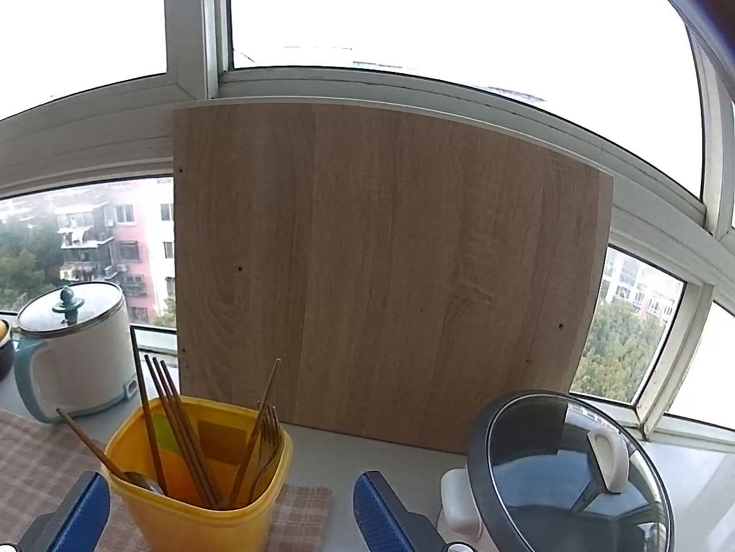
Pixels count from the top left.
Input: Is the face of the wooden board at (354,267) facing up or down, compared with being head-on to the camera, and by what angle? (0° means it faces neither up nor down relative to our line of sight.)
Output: down by 10 degrees
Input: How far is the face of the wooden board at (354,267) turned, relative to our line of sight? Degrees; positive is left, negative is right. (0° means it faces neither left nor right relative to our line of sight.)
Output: 2
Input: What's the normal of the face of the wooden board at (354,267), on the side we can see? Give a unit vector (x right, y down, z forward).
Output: (-0.01, 0.19, -0.98)
